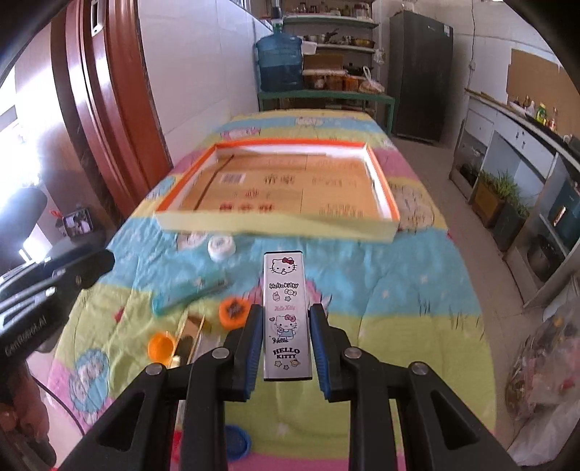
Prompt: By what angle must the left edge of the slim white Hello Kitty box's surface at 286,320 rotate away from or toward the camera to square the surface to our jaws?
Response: Turn it toward the camera by 7 deg

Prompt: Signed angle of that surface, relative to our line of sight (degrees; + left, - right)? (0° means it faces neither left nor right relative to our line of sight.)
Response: 7

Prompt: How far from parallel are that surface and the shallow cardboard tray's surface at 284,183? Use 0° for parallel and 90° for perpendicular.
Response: 4 deg

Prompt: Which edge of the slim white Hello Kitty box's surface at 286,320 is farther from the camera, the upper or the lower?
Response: Upper

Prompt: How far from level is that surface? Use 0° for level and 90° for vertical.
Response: 5 deg

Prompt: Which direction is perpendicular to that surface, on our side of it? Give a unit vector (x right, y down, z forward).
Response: [-0.10, -0.67, -0.74]

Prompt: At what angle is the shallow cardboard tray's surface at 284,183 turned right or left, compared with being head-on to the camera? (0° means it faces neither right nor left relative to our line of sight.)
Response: Left by 6 deg

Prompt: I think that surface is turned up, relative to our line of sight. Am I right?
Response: Yep

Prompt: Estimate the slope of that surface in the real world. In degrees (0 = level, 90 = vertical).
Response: 1 deg

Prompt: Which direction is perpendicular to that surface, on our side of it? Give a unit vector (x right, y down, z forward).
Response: [-0.04, -0.70, -0.72]

